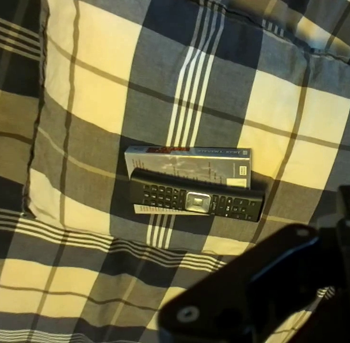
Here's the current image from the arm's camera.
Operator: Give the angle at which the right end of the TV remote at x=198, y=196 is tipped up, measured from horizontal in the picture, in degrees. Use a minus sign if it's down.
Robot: -10
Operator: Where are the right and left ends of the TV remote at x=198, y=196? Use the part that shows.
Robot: x=262, y=207 and x=128, y=185
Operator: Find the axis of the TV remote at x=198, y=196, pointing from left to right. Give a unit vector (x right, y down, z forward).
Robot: x=0.97, y=0.19, z=-0.13
